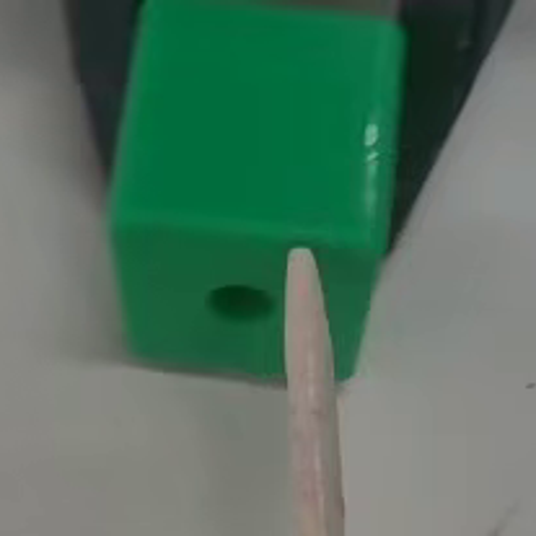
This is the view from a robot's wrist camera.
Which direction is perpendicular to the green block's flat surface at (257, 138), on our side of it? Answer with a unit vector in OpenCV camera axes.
(0.04, -0.52, -0.85)
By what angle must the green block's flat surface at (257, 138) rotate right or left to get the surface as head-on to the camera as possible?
Turn it left by 3 deg
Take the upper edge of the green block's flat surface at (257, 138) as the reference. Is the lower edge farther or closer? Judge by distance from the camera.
Closer
